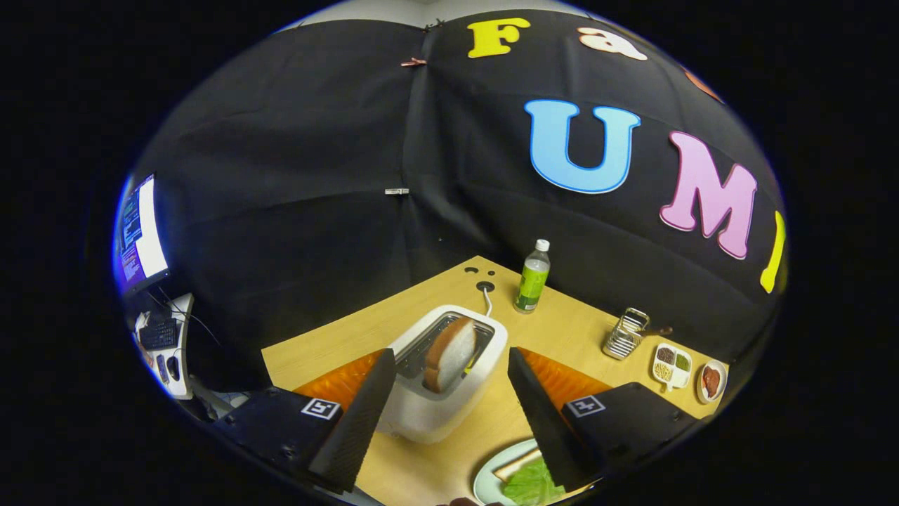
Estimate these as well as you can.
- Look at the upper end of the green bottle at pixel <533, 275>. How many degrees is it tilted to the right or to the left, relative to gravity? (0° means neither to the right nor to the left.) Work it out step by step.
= Ends: upper <542, 239>; lower <523, 311>
Axis, lower to upper (right, down, forward): x=0.08, y=-0.95, z=-0.31
Up: x=0.00, y=-0.89, z=-0.45
Result: right by 1°
